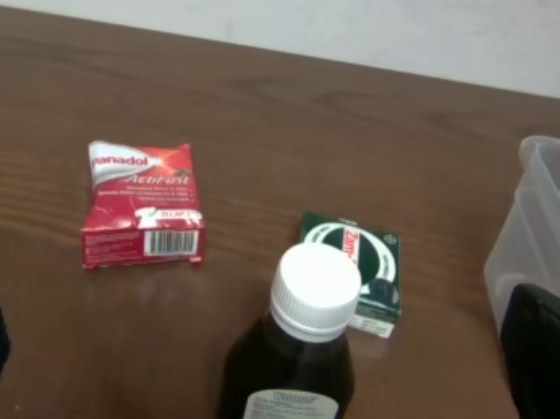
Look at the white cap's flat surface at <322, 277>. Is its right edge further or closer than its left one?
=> further
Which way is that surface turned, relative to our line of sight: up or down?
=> up
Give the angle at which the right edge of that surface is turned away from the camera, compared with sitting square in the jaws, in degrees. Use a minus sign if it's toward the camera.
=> 8
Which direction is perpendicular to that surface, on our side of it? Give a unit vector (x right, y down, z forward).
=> (0.20, -0.71, -0.68)
